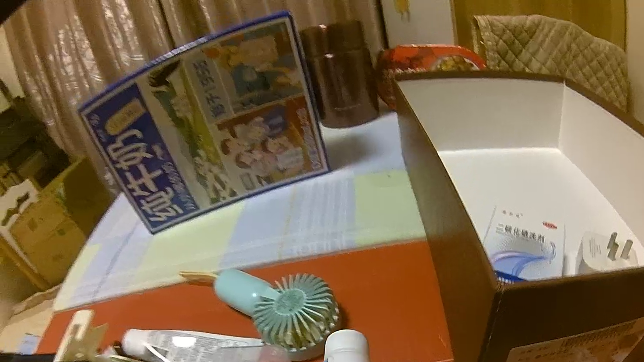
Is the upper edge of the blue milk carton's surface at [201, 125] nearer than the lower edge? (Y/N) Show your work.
Normal (right, down, forward): x=0.14, y=0.48, z=-0.87
Result: Y

